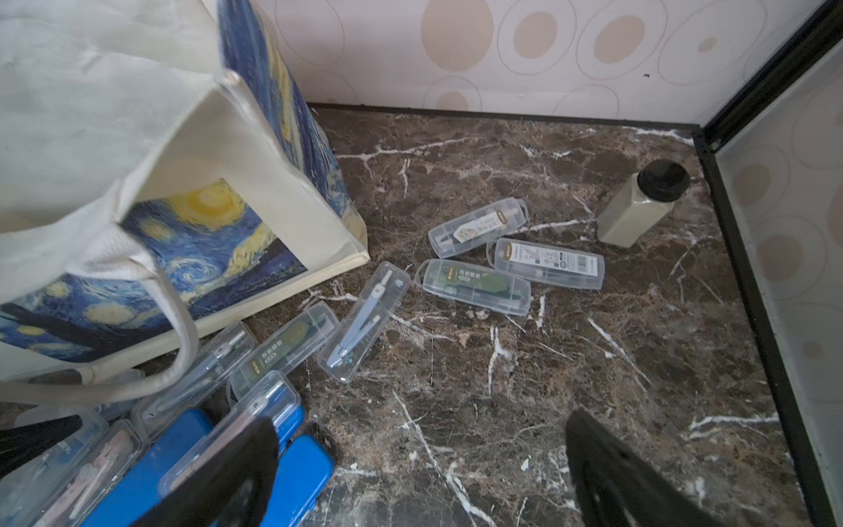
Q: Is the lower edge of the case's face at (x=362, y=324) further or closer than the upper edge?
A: Closer
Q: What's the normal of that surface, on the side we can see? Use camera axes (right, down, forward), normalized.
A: x=-0.05, y=-0.43, z=-0.90
